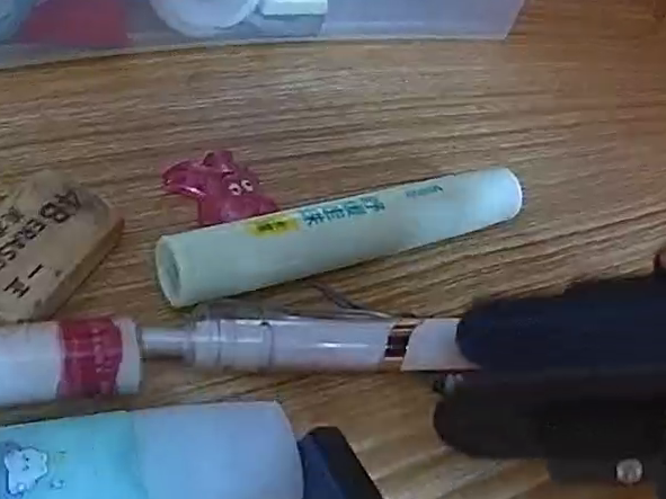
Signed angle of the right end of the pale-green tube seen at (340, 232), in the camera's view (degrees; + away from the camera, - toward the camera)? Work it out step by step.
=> Ends: right (520, 184); left (158, 279)
Axis, left to right (right, down, forward): [0.81, -0.22, 0.54]
Result: 37
